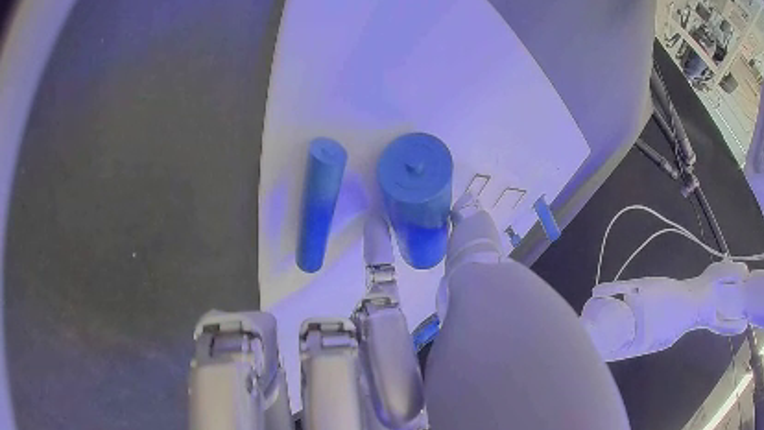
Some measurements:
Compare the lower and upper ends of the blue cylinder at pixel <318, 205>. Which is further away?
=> lower
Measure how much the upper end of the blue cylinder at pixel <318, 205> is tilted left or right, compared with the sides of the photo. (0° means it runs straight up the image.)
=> right by 9°
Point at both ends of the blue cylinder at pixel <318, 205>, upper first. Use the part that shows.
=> <330, 139> and <309, 272>
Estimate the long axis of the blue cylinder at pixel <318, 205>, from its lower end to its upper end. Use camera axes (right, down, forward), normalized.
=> [0.32, -0.76, -0.57]
